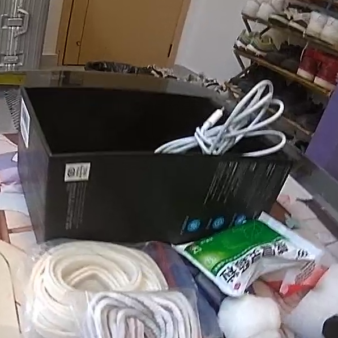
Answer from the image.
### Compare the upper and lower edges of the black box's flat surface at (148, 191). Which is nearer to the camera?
the upper edge

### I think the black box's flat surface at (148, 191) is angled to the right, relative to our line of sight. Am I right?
yes

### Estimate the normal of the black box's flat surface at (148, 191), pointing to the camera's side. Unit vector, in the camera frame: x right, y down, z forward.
(0.45, 0.51, -0.73)

